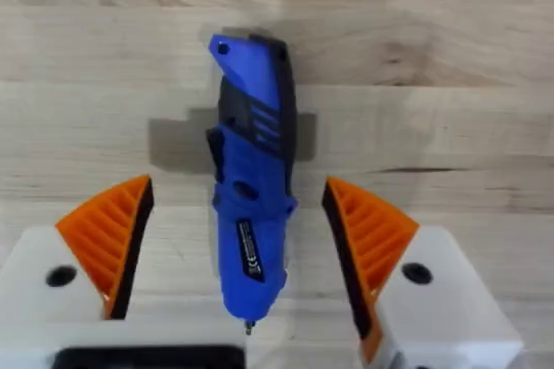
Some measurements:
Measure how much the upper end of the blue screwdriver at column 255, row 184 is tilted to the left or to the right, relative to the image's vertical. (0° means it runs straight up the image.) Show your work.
Ends: upper column 261, row 35; lower column 249, row 334
Result: right by 2 degrees
